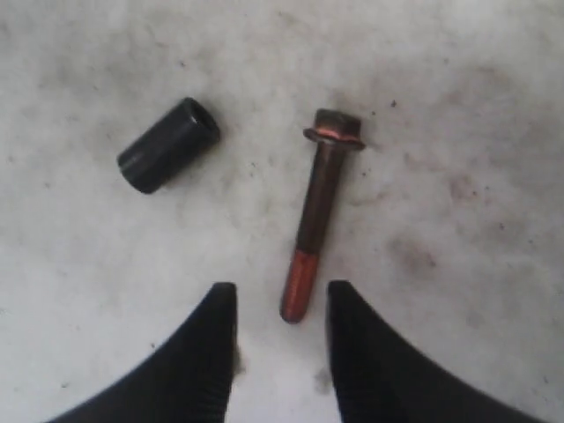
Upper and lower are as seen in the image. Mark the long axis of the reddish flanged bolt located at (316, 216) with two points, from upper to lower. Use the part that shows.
(342, 112) and (289, 323)
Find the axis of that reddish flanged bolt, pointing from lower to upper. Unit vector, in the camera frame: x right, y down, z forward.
[0.20, -0.92, -0.34]
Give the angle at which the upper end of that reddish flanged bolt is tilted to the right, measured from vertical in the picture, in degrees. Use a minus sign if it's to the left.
14
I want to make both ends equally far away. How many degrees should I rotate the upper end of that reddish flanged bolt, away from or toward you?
Turn it away from me by 21°
